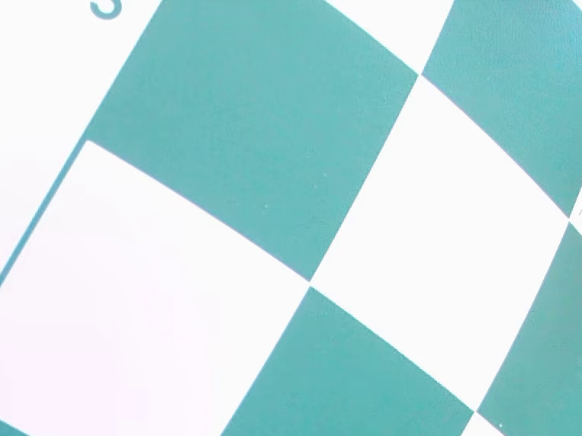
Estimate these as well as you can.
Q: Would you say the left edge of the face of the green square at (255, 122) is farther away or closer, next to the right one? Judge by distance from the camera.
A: Closer.
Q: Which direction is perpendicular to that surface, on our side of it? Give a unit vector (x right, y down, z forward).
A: [0.37, 0.08, -0.93]
